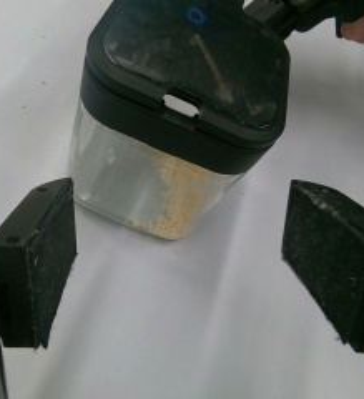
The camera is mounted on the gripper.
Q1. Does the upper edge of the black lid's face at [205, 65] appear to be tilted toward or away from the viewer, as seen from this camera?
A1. away from the viewer

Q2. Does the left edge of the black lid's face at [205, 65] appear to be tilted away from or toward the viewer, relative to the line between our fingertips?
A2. toward the viewer

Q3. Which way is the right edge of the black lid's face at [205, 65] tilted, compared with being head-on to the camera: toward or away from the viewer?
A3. away from the viewer

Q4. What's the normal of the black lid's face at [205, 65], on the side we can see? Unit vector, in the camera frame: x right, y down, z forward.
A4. [0.35, -0.46, -0.82]

